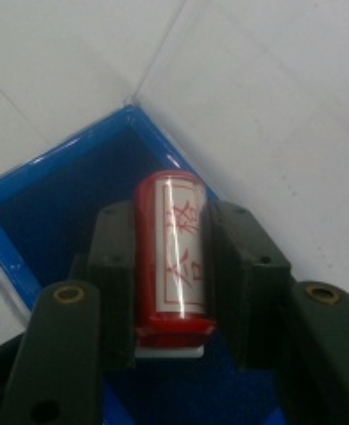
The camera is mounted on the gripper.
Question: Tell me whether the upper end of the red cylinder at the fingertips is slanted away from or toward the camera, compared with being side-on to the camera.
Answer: Away from the camera.

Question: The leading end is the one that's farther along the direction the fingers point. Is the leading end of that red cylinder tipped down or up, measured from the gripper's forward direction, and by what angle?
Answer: 51 degrees up.

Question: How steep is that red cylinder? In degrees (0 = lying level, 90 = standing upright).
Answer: 0 degrees.

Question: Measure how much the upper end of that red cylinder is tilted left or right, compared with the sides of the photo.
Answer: 1 degree left.

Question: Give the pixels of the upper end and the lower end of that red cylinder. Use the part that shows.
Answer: x=170, y=171 and x=172, y=348

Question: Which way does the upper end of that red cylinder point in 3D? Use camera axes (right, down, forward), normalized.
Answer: x=-0.02, y=-0.93, z=0.36

